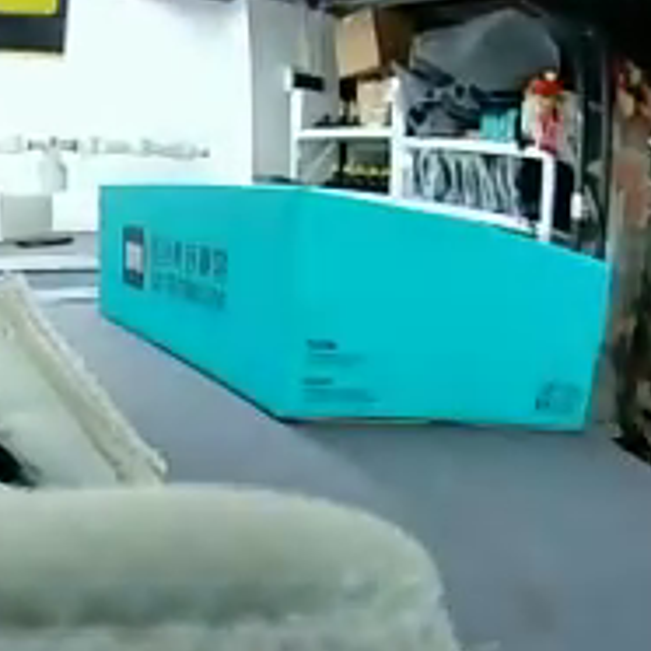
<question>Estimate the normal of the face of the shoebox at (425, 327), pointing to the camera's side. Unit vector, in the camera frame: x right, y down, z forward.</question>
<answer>(0.54, 0.21, -0.82)</answer>
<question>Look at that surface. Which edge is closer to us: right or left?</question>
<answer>Left.</answer>
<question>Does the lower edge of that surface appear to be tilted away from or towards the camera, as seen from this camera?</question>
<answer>Away.</answer>
